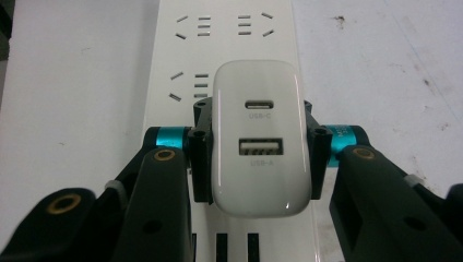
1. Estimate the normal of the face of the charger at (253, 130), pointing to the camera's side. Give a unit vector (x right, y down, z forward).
(-0.02, -0.34, -0.94)
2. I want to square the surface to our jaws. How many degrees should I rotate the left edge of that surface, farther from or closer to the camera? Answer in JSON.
{"turn": "closer", "degrees": 2}
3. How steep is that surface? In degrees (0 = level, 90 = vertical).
2 degrees.
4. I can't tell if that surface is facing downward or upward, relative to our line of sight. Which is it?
Up.
